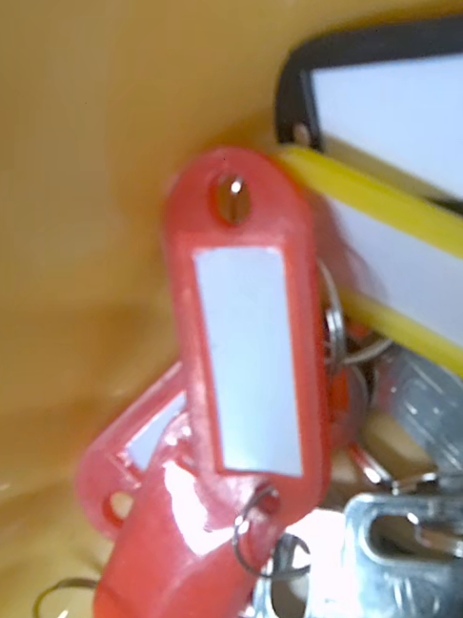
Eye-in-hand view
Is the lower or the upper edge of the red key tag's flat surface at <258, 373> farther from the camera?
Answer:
the lower edge
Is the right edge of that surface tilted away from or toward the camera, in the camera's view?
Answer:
toward
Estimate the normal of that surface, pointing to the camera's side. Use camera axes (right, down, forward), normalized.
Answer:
[-0.47, 0.25, -0.85]
